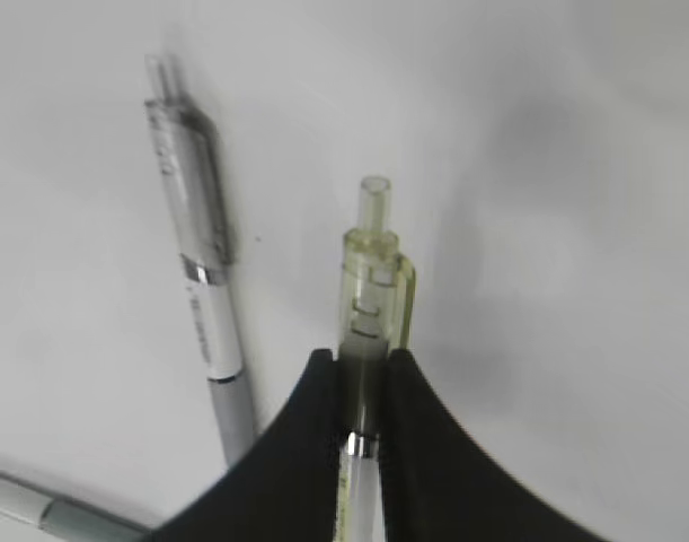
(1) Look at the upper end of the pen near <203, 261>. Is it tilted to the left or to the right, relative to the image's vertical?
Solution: left
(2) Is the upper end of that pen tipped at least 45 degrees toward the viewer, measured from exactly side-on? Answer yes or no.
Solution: no
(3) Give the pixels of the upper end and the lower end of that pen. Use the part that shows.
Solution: <163, 55> and <241, 461>
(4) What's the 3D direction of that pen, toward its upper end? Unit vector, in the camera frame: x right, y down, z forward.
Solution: [-0.10, -0.93, -0.36]
